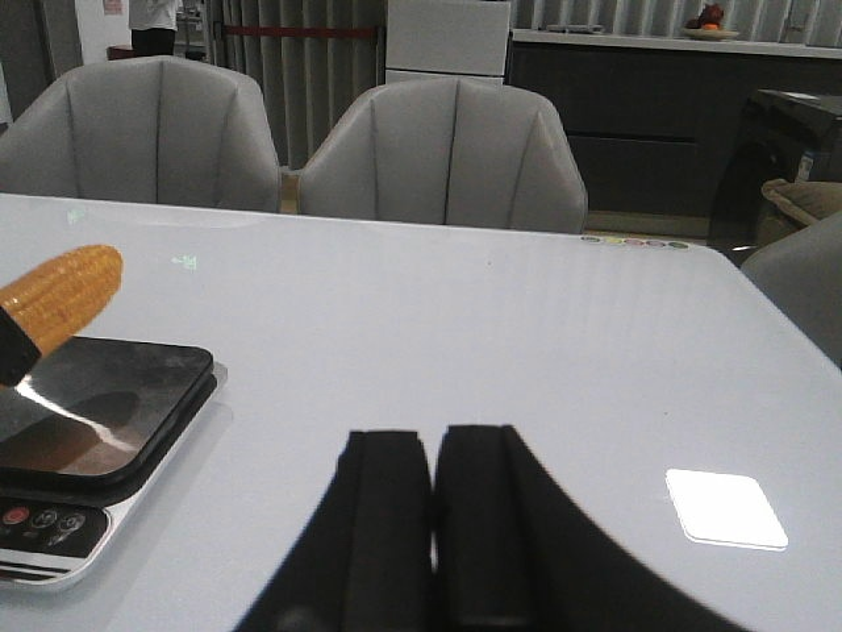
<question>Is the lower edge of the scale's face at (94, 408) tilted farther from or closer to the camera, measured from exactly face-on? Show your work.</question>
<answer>Normal (right, down, forward): x=0.04, y=-0.90, z=-0.44
Result: closer</answer>
